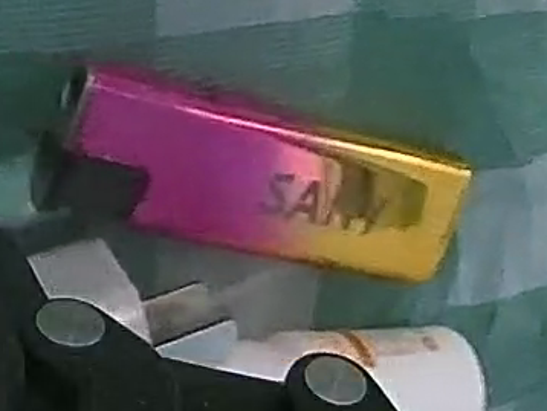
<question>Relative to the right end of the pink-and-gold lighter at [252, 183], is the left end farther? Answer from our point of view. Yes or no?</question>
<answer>No</answer>
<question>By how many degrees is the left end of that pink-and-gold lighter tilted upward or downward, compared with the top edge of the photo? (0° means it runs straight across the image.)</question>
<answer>15 degrees upward</answer>
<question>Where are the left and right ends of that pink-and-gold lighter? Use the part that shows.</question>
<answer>[46, 127] and [456, 234]</answer>
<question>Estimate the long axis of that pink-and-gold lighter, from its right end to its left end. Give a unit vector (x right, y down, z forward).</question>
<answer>(-0.80, -0.22, -0.56)</answer>
